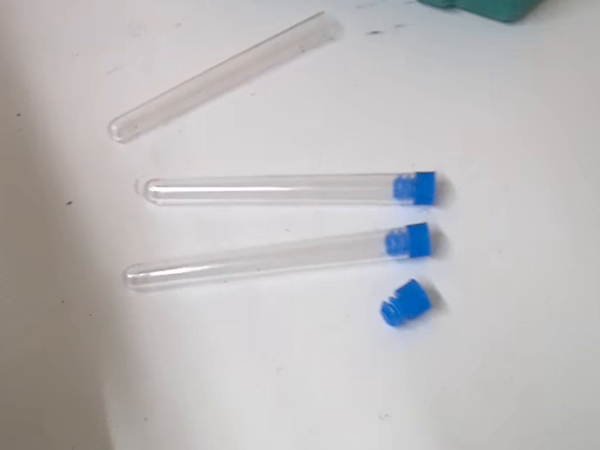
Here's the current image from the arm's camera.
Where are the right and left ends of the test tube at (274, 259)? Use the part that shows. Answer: (432, 238) and (124, 280)
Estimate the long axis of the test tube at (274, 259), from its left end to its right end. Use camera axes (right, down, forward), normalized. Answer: x=0.99, y=-0.12, z=-0.01
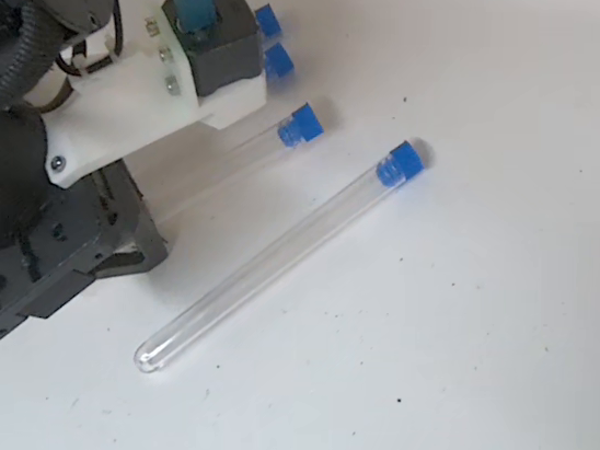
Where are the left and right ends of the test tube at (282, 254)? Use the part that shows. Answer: (137, 366) and (417, 151)
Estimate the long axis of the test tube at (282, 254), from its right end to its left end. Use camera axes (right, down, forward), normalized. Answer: x=-0.81, y=0.58, z=-0.03
